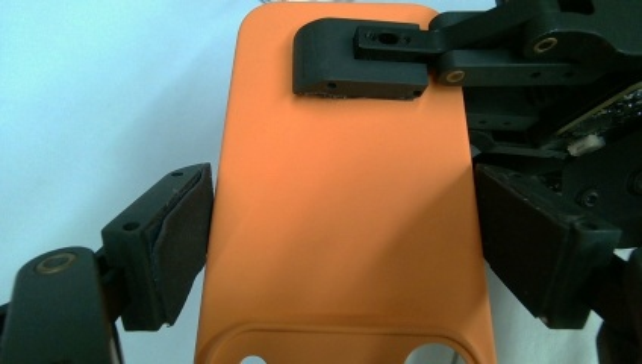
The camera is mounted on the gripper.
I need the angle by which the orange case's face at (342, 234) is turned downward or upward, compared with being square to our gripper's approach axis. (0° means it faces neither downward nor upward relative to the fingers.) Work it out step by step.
Normal (right, down, forward): [0.02, -0.24, -0.97]
Fingers: [0.00, -0.30, 0.95]
Result: 31° up
